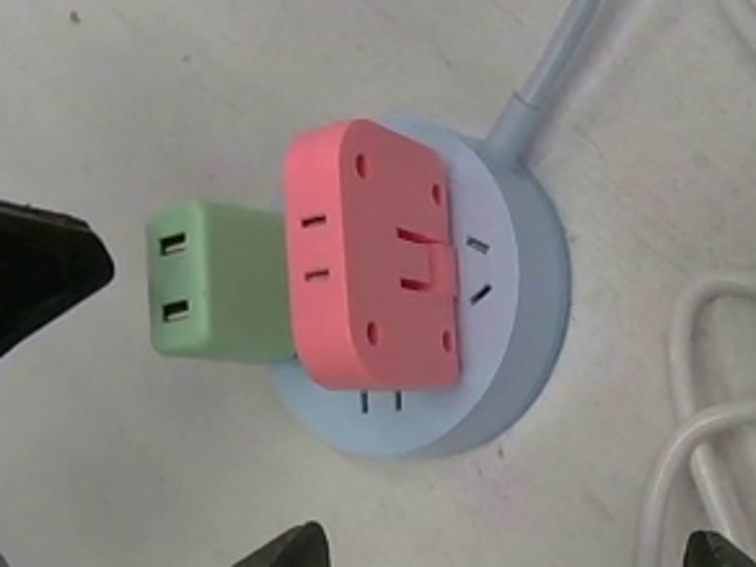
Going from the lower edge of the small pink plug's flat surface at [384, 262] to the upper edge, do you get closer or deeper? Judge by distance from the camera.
deeper
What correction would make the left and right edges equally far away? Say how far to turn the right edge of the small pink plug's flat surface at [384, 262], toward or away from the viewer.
turn it 54 degrees toward the viewer
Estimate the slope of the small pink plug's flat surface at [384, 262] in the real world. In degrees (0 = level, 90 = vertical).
88 degrees
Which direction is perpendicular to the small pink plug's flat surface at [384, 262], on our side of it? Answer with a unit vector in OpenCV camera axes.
[0.80, -0.14, -0.59]
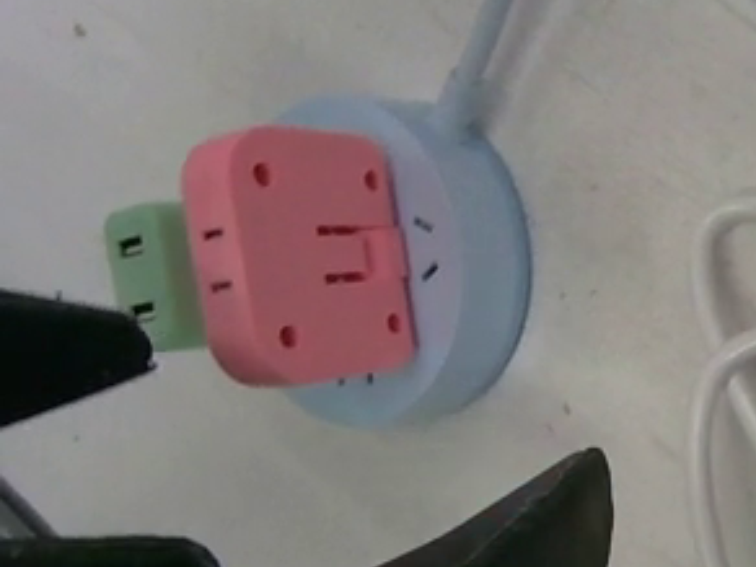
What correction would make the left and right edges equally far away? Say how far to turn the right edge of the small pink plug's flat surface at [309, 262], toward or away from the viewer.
turn it 43 degrees toward the viewer
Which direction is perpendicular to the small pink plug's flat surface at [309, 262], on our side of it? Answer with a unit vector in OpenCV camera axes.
[0.72, -0.09, -0.69]
